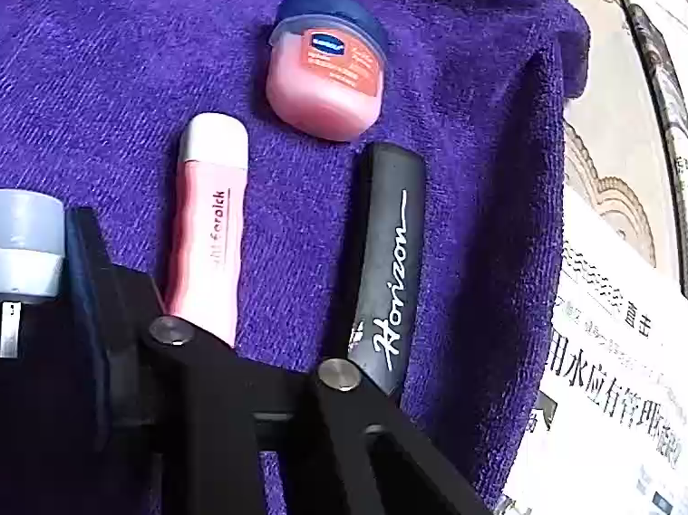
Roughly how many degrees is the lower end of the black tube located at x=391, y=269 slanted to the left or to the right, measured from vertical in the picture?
5° left.
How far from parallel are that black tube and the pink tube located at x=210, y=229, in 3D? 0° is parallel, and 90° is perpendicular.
7°.
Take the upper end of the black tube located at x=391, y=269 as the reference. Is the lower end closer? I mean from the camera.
Yes.
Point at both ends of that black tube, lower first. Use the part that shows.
x=374, y=395 and x=395, y=142
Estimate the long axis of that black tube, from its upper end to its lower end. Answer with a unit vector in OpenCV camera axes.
x=-0.07, y=0.95, z=-0.31
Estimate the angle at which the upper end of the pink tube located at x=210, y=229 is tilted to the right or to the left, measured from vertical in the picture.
4° right.
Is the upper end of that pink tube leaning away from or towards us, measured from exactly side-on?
Away.
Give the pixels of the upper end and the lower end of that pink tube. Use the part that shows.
x=215, y=113 and x=197, y=344
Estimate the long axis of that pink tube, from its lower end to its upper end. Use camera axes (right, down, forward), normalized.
x=-0.02, y=-0.97, z=0.22
